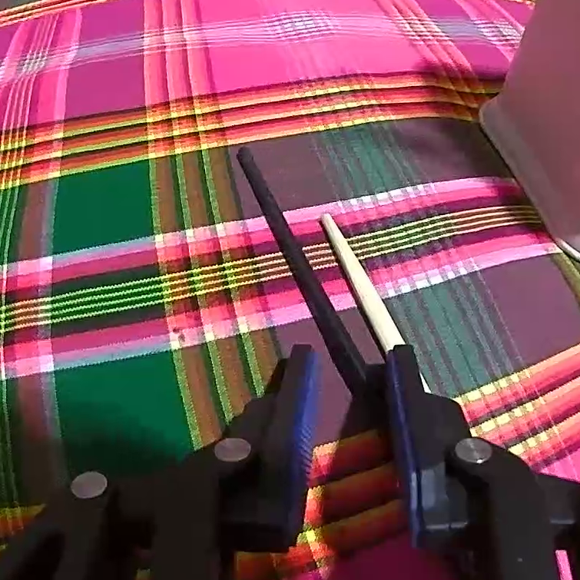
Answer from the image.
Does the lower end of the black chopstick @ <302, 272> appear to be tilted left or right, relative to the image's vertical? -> right
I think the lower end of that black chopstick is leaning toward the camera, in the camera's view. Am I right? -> yes
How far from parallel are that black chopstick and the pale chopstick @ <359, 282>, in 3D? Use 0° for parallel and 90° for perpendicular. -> 6 deg
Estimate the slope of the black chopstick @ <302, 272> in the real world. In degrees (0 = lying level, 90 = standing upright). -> 1 deg
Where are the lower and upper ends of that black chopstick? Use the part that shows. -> <366, 394> and <241, 148>
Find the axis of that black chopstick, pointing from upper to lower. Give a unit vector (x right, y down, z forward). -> (0.39, 0.81, -0.43)
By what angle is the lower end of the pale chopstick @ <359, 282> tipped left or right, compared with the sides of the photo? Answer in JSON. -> {"direction": "right", "degrees": 28}
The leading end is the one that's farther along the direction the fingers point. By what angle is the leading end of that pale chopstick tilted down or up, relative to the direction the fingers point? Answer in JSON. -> {"direction": "up", "degrees": 38}
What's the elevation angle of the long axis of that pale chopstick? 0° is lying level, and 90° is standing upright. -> 5 deg
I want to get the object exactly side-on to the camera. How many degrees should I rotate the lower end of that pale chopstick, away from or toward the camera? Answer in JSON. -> {"turn": "away", "degrees": 29}
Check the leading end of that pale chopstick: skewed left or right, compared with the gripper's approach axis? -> left
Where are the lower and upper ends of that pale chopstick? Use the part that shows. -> <394, 349> and <324, 215>
